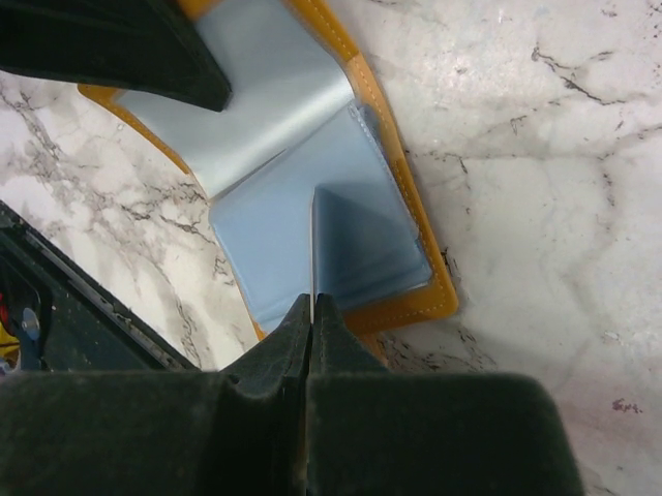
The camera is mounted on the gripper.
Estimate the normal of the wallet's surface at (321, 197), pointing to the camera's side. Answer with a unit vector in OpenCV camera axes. (-0.50, 0.17, -0.85)
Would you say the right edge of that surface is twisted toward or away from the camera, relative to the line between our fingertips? toward
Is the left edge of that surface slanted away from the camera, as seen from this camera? yes
